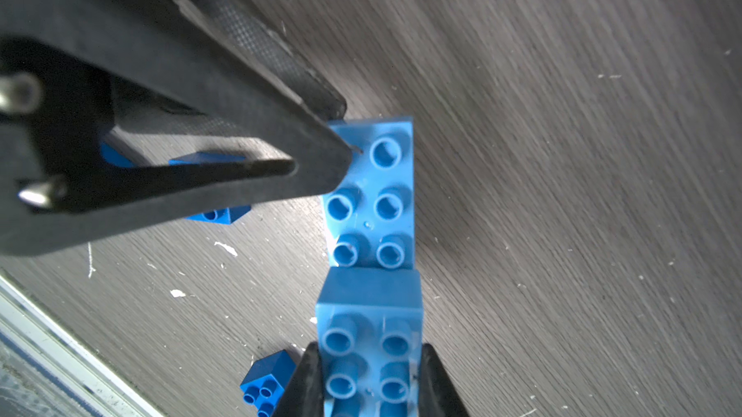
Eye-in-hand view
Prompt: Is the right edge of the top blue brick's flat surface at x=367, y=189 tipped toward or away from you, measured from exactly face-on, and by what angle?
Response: Toward me by 8°.

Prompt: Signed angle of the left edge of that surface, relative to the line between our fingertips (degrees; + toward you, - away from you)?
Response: -4

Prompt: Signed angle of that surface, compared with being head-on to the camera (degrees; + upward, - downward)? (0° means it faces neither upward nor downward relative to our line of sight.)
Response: -14

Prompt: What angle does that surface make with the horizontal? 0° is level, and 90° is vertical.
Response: 6°.

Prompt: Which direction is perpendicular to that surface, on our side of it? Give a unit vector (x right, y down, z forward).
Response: (-0.12, 0.30, -0.95)

